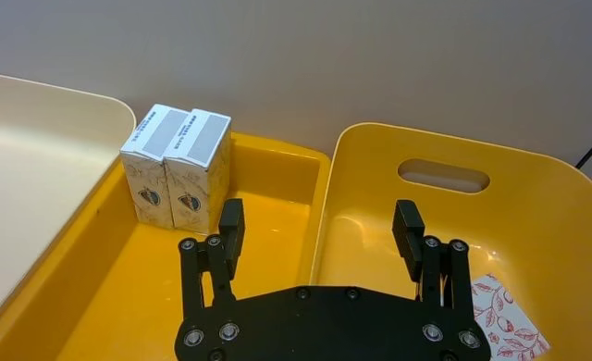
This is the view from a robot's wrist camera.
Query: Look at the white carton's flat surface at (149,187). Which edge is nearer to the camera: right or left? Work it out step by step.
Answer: Normal (right, down, forward): [-0.17, 0.74, -0.65]
Result: The right edge.
